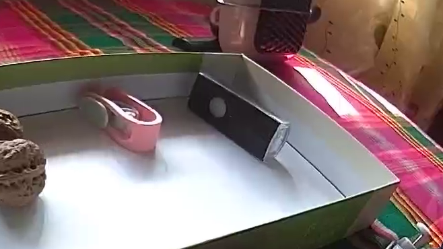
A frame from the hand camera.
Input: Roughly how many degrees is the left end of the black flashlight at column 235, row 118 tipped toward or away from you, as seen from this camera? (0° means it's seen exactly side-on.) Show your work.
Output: Ends: left column 189, row 86; right column 279, row 152
Axis, right to left (right, down, forward): x=-0.72, y=-0.53, z=0.45
Result: Away from me by 26°
